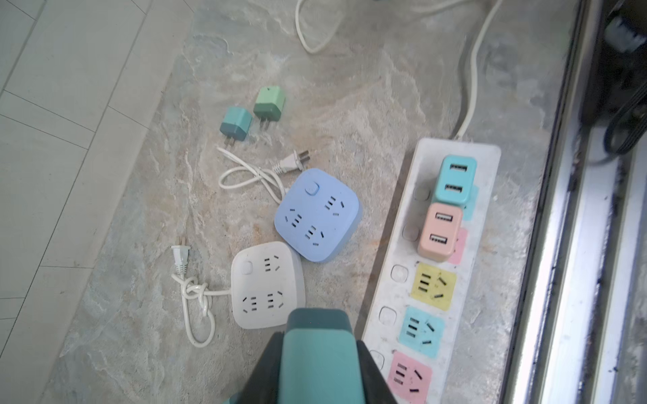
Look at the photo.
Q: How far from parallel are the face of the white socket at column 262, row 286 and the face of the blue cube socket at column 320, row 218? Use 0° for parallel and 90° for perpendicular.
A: 1 degree
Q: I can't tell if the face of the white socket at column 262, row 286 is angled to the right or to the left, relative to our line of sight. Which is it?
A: left
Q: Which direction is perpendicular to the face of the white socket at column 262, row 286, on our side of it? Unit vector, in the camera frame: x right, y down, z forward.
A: (-0.34, -0.27, -0.90)
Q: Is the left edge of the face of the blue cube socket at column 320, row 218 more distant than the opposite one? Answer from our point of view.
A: yes
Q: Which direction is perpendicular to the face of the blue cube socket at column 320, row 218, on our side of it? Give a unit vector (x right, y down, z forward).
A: (-0.33, -0.27, -0.90)
